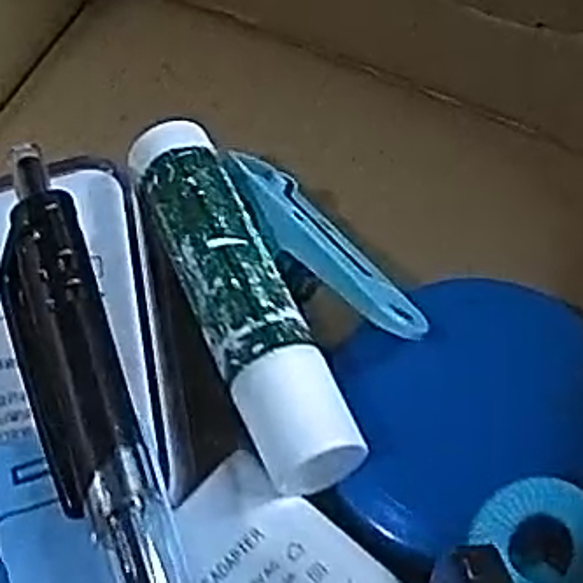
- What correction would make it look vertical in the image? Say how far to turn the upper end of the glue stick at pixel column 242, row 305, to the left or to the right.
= turn it 26° right
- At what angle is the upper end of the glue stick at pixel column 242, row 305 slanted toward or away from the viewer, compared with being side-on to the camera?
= 30° away
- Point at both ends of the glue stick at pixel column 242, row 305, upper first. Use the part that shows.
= column 156, row 125 and column 328, row 485
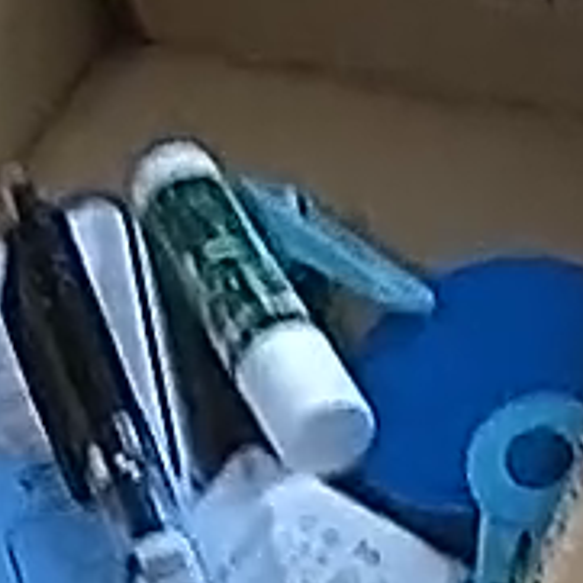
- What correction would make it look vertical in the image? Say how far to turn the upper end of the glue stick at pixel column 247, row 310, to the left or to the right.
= turn it 31° right
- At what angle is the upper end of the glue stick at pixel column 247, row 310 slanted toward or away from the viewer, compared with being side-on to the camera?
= 45° away
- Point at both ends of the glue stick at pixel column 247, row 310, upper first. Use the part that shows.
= column 150, row 149 and column 345, row 470
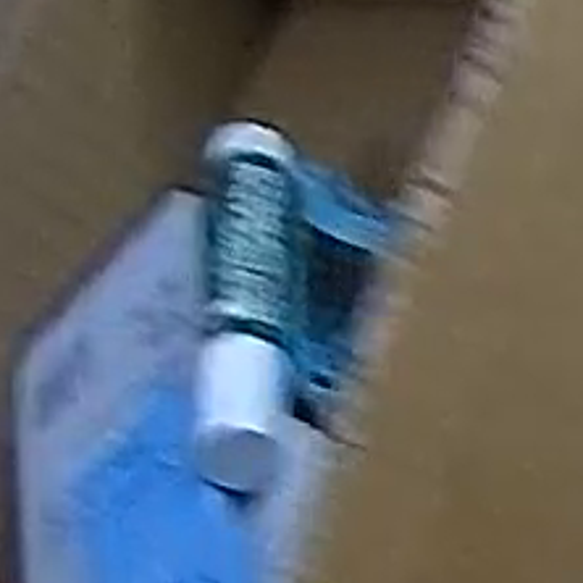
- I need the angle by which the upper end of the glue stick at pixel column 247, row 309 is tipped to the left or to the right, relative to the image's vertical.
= 3° right
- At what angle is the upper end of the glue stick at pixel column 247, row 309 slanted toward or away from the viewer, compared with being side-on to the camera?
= 43° away
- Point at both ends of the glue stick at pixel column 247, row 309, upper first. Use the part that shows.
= column 260, row 122 and column 244, row 497
